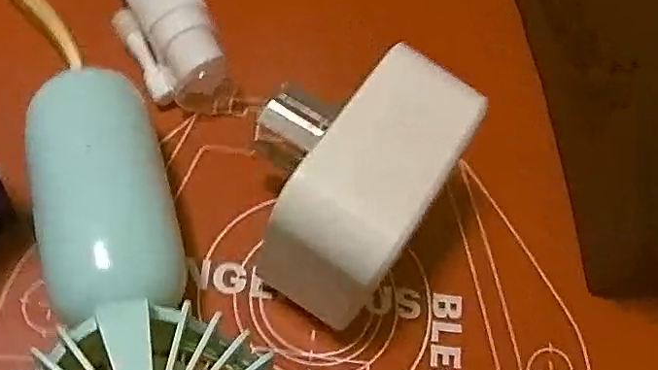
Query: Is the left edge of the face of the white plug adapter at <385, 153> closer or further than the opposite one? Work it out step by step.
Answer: Normal (right, down, forward): [0.18, -0.48, -0.86]
Result: Closer
